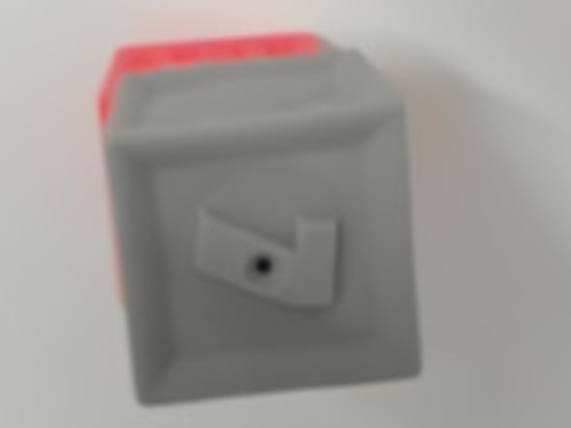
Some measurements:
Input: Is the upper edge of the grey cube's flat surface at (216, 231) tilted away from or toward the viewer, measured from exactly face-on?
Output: Toward
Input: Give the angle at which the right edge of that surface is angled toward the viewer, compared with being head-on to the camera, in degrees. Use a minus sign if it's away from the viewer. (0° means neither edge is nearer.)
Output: -1
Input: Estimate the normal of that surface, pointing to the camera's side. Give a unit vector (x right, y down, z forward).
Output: (0.08, 0.29, -0.95)
